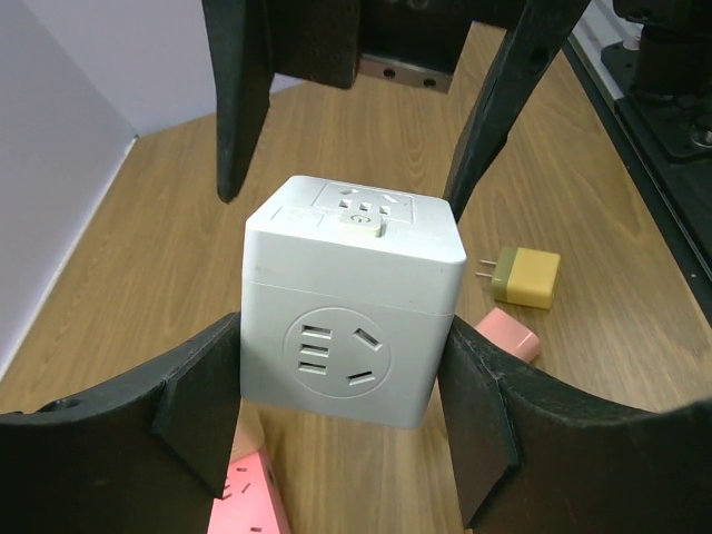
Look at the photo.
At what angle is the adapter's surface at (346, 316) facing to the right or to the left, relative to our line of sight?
Left by 7°
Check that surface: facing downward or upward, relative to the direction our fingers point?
Up
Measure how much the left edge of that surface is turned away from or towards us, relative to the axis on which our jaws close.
Away by 5°
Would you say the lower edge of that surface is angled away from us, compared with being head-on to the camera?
Yes
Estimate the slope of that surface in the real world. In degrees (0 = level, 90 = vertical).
62°
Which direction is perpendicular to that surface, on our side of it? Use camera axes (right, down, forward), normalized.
x=-0.09, y=0.39, z=-0.92
